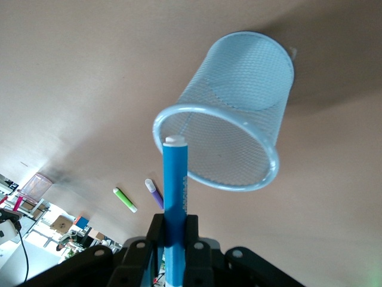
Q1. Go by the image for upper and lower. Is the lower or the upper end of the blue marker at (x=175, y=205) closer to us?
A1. The upper end

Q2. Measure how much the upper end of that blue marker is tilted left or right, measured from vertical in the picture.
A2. 1 deg right

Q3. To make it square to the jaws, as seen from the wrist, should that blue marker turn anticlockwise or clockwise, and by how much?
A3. Turn it 2 deg anticlockwise

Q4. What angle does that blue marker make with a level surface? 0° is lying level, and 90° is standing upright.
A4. 40 deg

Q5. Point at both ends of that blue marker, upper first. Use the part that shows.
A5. (x=176, y=135) and (x=174, y=286)

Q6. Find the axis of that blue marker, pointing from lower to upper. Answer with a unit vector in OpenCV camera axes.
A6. [0.03, -0.98, -0.18]

